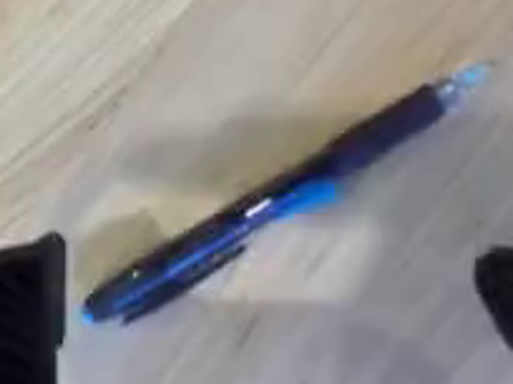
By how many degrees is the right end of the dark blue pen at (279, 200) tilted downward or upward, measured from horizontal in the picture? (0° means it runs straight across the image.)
33 deg upward
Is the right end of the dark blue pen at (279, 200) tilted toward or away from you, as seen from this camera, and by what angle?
0 deg
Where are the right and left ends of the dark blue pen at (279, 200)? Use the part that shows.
(488, 65) and (90, 321)
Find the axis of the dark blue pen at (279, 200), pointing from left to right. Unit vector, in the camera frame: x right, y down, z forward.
(0.83, -0.55, -0.02)
